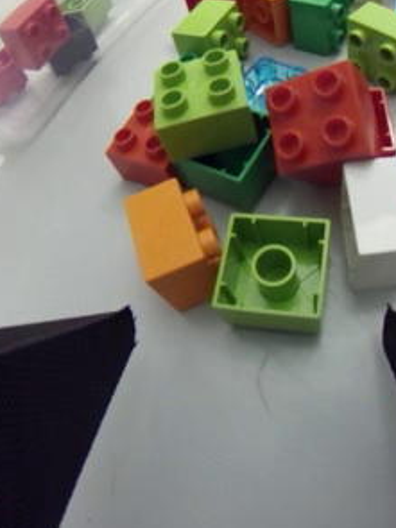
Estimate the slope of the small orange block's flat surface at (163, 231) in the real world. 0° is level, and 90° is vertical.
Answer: 1 deg
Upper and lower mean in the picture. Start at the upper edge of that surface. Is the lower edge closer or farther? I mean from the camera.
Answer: closer
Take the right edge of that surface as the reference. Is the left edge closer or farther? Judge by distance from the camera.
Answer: farther
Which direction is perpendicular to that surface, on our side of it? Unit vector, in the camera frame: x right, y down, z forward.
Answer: (-0.30, -0.38, -0.88)
